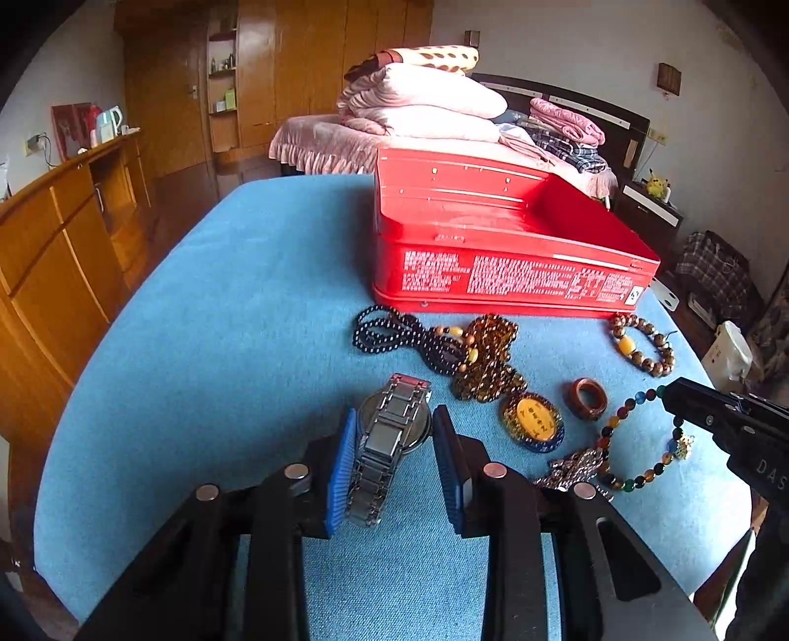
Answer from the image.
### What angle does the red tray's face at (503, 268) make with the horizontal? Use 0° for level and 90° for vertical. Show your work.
Normal (right, down, forward): [0.05, 0.68, -0.73]
Up: [0.06, -0.72, -0.69]
Result: 89°

